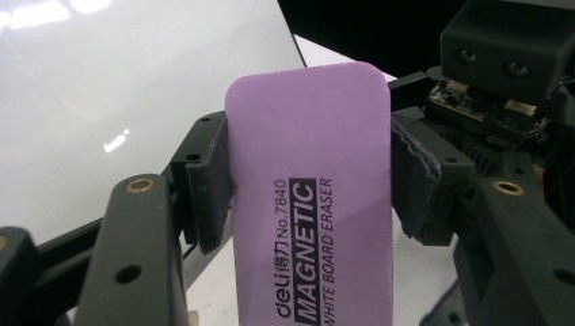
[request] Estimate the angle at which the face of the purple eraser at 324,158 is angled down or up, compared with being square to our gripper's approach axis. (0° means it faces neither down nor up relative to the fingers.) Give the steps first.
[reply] Normal (right, down, forward): (-0.26, 0.16, -0.95)
Fingers: (0.00, -0.30, 0.95)
Result: 8° up
